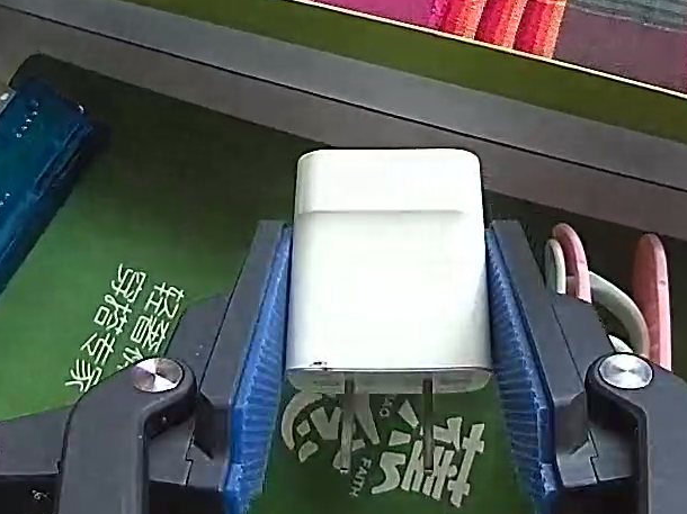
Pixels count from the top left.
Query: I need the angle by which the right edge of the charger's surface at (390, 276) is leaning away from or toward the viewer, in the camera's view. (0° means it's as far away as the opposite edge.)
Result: toward the viewer by 3 degrees
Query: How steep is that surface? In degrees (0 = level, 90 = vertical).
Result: 2 degrees
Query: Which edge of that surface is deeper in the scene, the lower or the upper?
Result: the upper edge
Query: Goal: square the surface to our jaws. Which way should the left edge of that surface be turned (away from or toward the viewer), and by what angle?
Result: turn it toward the viewer by 3 degrees
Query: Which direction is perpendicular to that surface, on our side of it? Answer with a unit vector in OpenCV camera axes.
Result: (-0.10, -0.28, -0.95)
